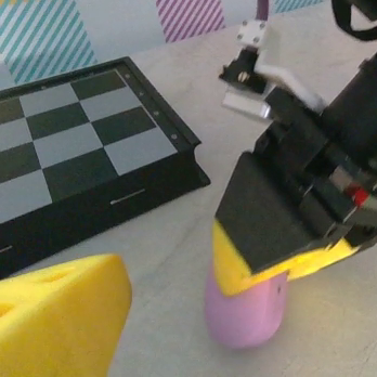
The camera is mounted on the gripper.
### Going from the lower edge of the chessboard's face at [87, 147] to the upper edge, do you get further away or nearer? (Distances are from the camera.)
further away

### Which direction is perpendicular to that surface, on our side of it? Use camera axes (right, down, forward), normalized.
x=-0.21, y=-0.72, z=-0.66

